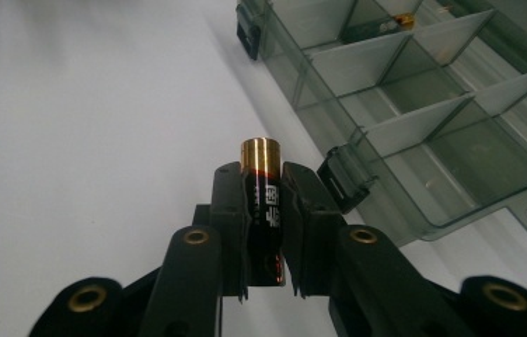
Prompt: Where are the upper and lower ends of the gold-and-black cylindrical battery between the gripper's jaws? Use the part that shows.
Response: <259, 138> and <267, 286>

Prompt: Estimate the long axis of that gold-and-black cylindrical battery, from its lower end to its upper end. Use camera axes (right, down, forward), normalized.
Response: [-0.06, -0.93, 0.35]

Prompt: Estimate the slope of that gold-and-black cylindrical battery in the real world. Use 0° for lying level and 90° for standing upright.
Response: 8 degrees

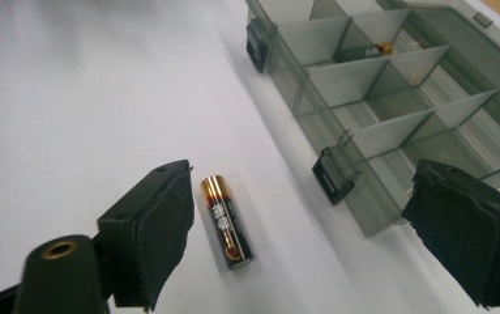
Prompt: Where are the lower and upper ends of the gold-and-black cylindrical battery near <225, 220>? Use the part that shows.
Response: <240, 266> and <211, 176>

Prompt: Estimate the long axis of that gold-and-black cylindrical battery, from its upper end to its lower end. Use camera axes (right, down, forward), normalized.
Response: [0.33, 0.80, -0.49]

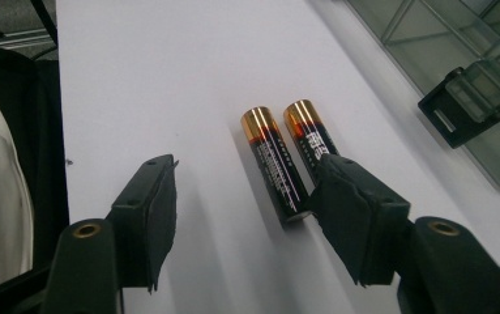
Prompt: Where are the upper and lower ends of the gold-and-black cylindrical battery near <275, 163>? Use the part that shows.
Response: <253, 108> and <298, 219>

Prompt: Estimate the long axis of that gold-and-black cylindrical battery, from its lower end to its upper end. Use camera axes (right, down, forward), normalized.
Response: [-0.32, -0.86, 0.40]

